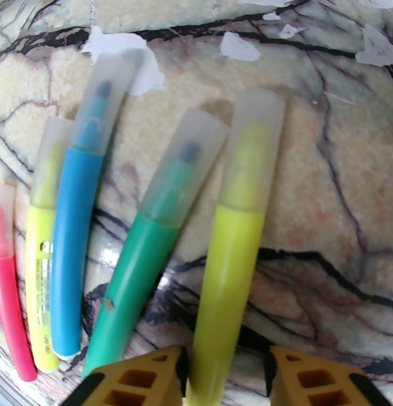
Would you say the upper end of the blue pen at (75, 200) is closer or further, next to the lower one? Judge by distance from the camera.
closer
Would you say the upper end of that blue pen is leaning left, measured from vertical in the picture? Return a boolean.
false
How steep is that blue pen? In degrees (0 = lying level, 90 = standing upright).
1 degree
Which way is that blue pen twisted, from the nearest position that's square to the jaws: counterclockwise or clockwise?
clockwise
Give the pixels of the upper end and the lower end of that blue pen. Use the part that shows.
(121, 45) and (69, 360)
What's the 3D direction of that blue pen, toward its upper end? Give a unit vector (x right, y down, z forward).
x=0.26, y=-0.96, z=-0.13
